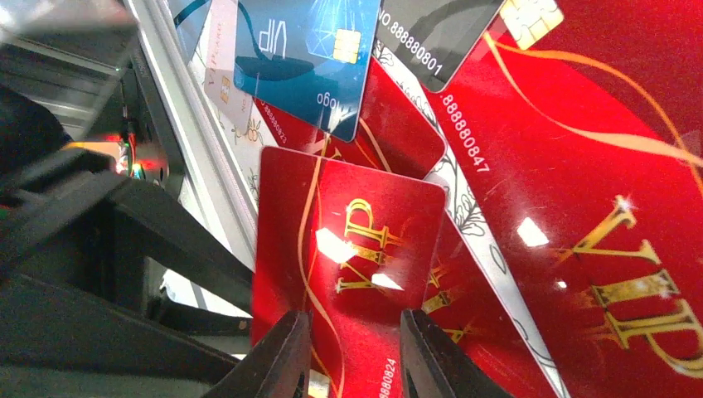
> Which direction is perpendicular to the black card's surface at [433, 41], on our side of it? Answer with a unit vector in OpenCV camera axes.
[-0.74, 0.11, -0.66]
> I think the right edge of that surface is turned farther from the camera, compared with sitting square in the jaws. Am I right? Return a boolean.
False
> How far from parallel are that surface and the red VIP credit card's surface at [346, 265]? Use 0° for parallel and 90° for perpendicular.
24 degrees.
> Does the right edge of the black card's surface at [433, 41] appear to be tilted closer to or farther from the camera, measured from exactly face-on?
Closer.
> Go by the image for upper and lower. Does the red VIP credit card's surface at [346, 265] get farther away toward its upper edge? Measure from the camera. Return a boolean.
False
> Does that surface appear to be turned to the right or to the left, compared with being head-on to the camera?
Left.
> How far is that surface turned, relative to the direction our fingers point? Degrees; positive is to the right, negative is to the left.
-22
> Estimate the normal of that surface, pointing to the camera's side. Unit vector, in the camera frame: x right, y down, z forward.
[-0.40, 0.19, -0.89]
